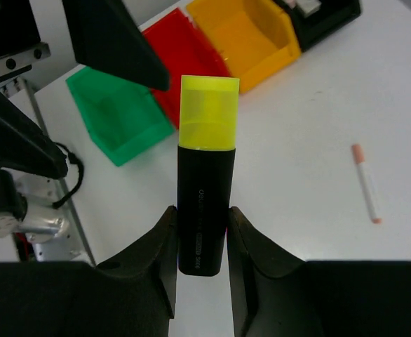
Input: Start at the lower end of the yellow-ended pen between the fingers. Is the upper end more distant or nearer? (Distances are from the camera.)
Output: nearer
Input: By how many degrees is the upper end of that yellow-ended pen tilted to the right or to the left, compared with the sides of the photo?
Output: 3° to the right
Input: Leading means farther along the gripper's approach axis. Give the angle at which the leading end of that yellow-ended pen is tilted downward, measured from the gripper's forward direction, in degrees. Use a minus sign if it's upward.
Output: -58
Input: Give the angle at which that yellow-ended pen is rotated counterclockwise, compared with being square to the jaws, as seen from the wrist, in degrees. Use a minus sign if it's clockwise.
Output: -4
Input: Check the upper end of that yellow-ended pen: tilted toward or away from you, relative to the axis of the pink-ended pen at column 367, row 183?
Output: toward me
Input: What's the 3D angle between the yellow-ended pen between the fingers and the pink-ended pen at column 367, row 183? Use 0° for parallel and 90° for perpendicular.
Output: 34°
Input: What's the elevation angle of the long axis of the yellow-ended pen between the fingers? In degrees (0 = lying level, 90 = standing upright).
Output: 30°
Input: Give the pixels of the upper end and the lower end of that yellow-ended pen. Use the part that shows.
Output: column 211, row 76 and column 199, row 275
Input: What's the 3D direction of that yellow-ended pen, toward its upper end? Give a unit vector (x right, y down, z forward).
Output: [0.06, -0.96, -0.28]
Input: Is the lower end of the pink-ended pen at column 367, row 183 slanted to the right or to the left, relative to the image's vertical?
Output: to the right
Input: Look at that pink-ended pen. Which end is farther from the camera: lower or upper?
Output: the upper end
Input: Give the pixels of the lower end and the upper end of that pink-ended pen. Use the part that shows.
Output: column 378, row 223 and column 356, row 144
